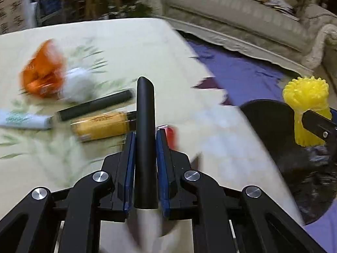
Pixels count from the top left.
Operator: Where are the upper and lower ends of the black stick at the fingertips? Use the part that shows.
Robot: (145, 76) and (147, 209)
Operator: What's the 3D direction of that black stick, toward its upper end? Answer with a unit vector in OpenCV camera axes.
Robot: x=-0.08, y=-0.87, z=0.48
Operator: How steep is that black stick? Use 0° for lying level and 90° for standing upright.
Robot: 9 degrees
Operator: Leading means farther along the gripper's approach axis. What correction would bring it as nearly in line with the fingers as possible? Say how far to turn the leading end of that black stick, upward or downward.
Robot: Turn it downward by 35 degrees
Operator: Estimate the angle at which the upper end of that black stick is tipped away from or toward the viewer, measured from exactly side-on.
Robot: Away from the viewer by 27 degrees
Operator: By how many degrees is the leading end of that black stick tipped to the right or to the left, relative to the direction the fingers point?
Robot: To the left by 1 degree
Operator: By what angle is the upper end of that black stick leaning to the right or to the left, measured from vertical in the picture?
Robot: To the left by 1 degree
